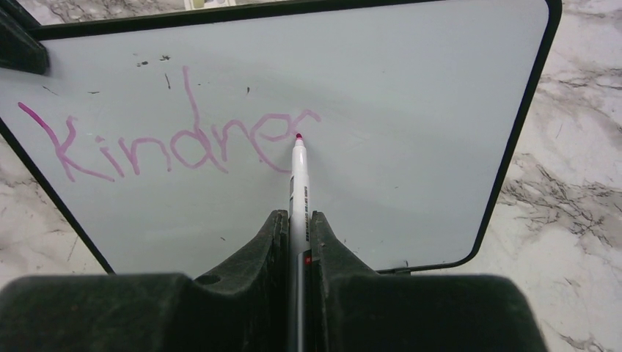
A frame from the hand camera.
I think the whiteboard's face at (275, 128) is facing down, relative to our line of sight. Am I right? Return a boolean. true
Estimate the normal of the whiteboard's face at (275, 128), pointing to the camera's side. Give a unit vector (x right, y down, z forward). [0.04, 0.60, -0.80]
